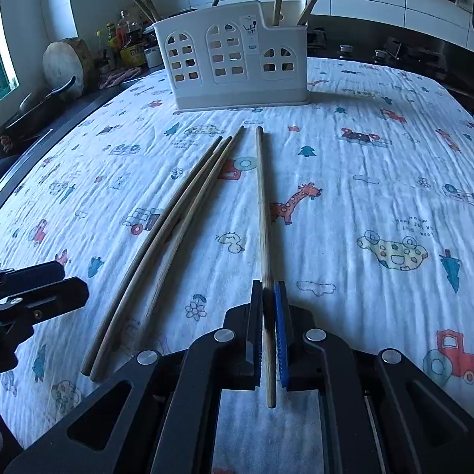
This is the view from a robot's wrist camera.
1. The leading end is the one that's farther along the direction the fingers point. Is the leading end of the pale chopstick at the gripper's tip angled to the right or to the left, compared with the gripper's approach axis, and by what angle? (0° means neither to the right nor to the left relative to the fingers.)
3° left
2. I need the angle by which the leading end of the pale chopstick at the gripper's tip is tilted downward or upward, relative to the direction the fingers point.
36° up
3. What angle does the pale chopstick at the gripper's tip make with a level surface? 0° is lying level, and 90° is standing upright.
0°
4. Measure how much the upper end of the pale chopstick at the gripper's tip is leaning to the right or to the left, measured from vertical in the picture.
3° left
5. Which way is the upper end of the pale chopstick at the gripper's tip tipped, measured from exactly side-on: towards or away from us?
Away
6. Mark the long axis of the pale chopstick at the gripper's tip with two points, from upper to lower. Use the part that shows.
(259, 126) and (273, 407)
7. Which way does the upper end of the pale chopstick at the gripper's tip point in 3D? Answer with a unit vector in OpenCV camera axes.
x=0.03, y=-0.80, z=0.60
